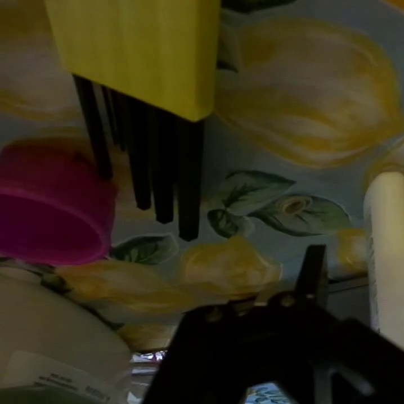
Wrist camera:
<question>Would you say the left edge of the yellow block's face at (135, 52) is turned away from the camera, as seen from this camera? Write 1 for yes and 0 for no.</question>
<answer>1</answer>
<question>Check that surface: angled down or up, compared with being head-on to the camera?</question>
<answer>down</answer>
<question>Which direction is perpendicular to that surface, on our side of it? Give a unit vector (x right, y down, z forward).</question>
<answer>[-0.43, 0.65, -0.63]</answer>
